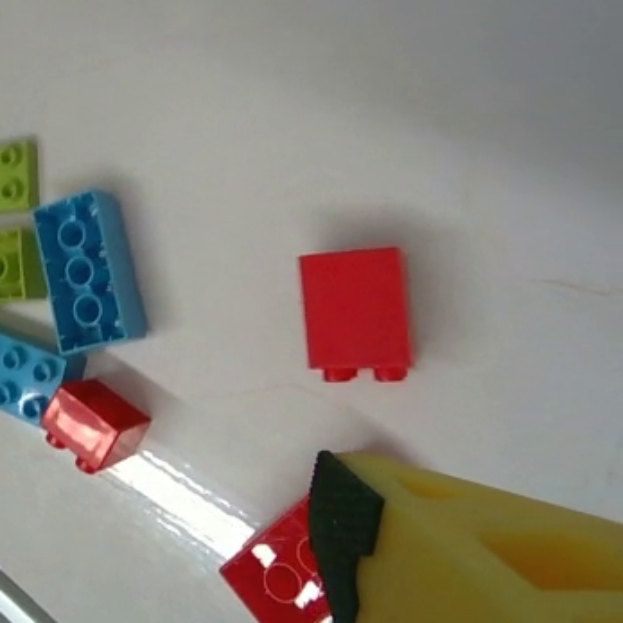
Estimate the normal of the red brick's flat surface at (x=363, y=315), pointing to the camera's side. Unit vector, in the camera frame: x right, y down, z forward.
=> x=-0.17, y=-0.01, z=-0.99
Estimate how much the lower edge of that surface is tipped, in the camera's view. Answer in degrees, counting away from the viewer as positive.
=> 0
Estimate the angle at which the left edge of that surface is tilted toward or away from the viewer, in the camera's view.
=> 6 deg away from the viewer.
